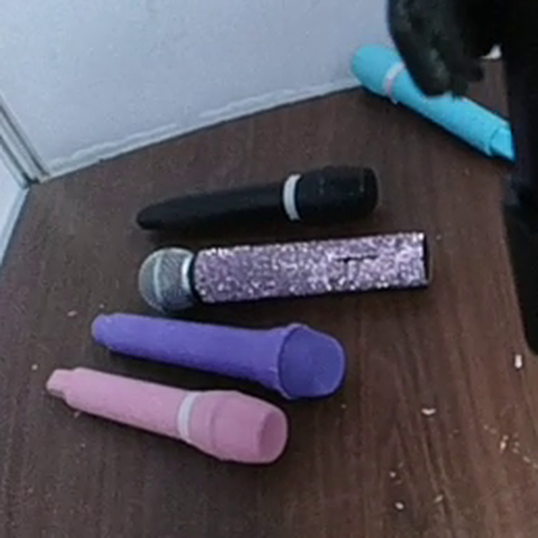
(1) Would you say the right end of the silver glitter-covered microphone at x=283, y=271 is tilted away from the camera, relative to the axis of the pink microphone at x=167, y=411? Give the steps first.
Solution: Ends: right x=427, y=258; left x=140, y=287
Axis, left to right (right, down, forward): [0.92, -0.09, -0.39]
Other ends: right x=286, y=439; left x=47, y=380
Other axis, left to right: [0.79, 0.07, -0.61]
Result: Yes.
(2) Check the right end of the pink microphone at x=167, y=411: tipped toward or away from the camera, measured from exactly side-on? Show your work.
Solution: Ends: right x=286, y=439; left x=47, y=380
Axis, left to right (right, down, forward): [0.79, 0.07, -0.61]
Result: Toward.
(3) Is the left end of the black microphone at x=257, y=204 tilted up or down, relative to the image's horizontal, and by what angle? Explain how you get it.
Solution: Ends: left x=138, y=222; right x=377, y=190
Result: Down by 8°.
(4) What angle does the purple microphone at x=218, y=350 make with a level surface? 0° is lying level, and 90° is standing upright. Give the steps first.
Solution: Ends: right x=344, y=372; left x=91, y=327
Axis, left to right (right, down, forward): [0.78, 0.08, -0.62]
Up: [-0.38, -0.63, -0.67]
Result: 4°.
